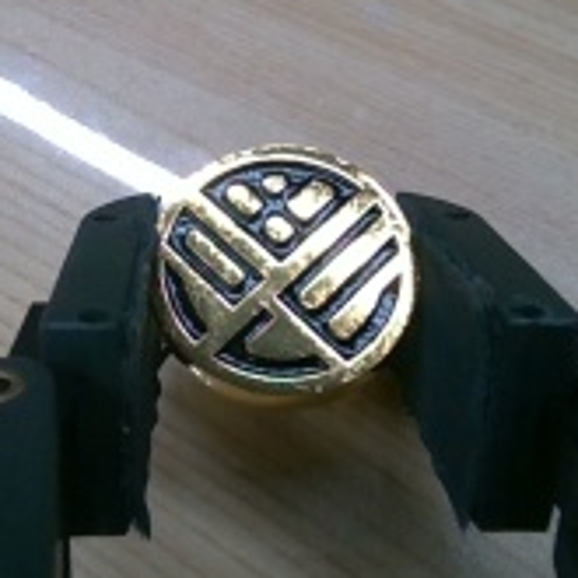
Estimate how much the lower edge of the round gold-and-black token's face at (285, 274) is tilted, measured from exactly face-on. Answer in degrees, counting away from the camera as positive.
-20
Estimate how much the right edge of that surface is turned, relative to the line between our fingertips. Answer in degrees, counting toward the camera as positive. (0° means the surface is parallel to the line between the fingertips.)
7
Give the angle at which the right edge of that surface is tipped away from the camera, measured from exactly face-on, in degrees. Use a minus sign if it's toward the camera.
-1
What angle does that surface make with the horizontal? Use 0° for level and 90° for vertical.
3°
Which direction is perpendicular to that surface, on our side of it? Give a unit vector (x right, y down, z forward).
x=-0.01, y=-0.32, z=-0.95
